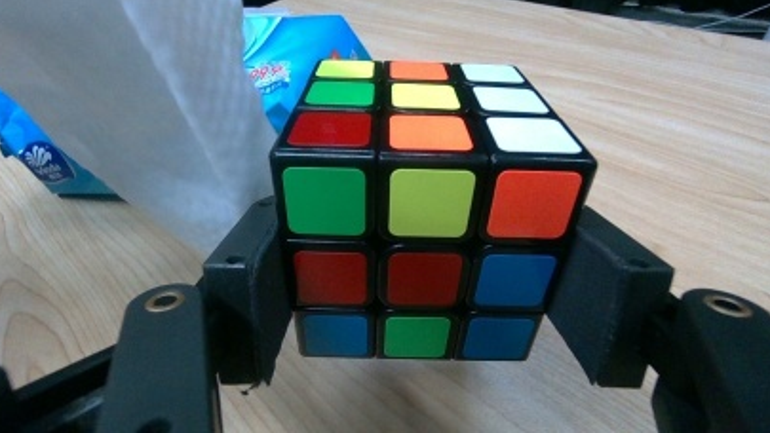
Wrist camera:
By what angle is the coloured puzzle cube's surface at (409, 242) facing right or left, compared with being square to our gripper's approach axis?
1 deg left

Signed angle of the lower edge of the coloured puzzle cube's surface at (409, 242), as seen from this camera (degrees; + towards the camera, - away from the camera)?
-36

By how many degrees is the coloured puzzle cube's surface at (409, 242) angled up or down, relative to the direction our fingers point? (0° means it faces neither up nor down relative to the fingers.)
13 deg down

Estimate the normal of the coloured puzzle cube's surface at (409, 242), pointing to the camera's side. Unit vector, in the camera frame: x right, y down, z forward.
[0.01, 0.53, -0.85]

